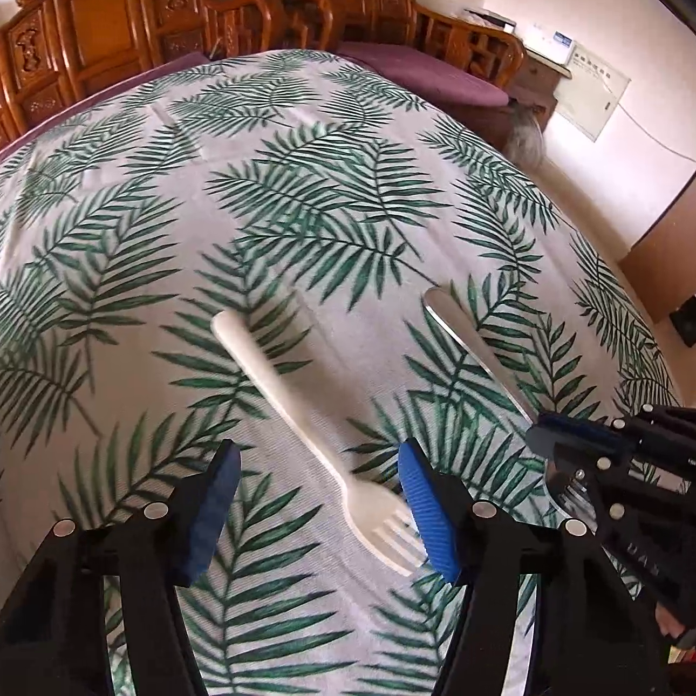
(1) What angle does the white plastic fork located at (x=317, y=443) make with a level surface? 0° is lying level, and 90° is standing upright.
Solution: 4 degrees.
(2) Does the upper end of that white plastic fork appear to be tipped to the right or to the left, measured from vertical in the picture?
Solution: To the left.
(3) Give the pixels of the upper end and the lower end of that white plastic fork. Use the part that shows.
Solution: (x=217, y=313) and (x=422, y=567)
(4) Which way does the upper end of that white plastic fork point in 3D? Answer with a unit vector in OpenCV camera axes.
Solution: [-0.64, -0.75, 0.17]
